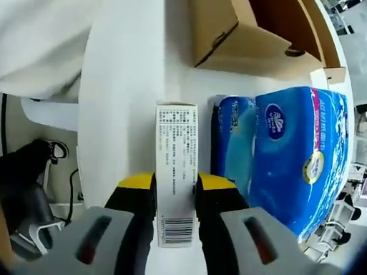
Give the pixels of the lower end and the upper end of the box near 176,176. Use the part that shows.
175,247 and 176,103
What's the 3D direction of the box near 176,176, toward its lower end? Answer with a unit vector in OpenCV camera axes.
x=0.01, y=1.00, z=0.00
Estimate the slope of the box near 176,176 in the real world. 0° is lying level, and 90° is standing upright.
6 degrees.
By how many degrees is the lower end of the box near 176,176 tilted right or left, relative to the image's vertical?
0 degrees.
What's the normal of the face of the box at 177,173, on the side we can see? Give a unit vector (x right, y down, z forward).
x=0.08, y=0.00, z=-1.00
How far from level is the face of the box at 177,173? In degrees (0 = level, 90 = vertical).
11 degrees.
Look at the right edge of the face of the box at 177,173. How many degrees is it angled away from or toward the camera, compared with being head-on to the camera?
Away from the camera by 3 degrees.
